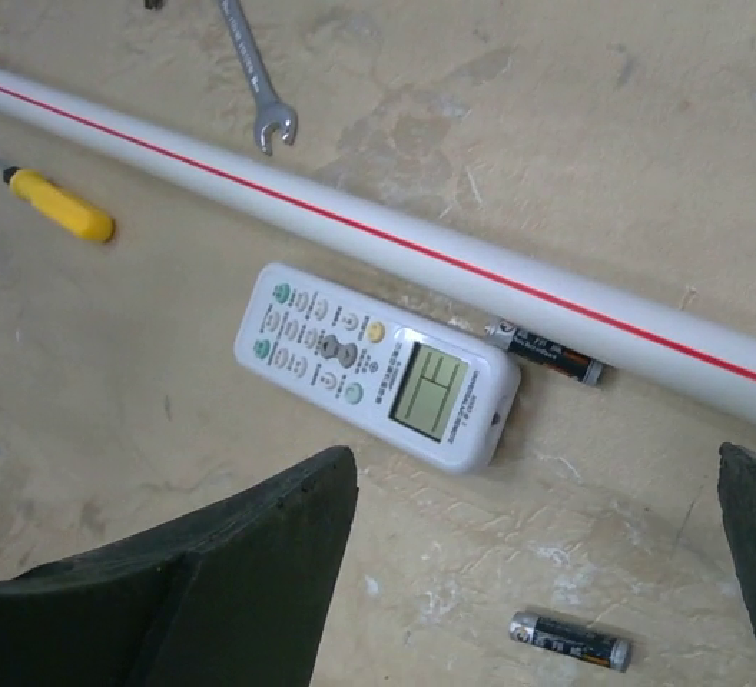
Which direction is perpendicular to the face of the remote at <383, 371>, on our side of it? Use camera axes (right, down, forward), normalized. [-0.61, -0.14, -0.78]
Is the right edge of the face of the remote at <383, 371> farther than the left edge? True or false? False.
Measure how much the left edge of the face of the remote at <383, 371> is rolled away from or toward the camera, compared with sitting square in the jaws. Away from the camera by 23°.
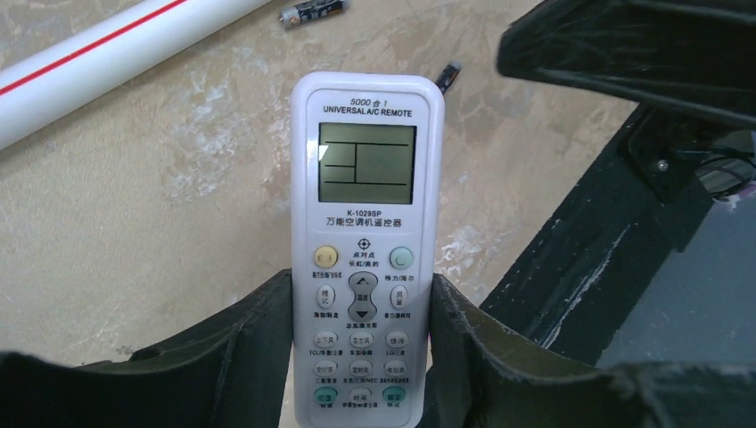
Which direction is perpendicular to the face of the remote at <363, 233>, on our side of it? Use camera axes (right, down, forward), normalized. [0.06, 0.16, -0.98]
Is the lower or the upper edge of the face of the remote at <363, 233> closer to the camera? The upper edge.
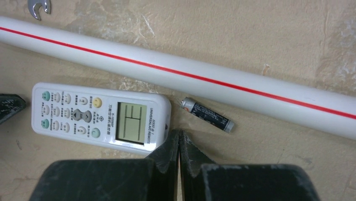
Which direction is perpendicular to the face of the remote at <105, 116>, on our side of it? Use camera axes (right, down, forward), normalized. [-0.26, 0.04, -0.96]
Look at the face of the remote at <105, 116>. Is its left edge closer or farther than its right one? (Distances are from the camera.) Farther.
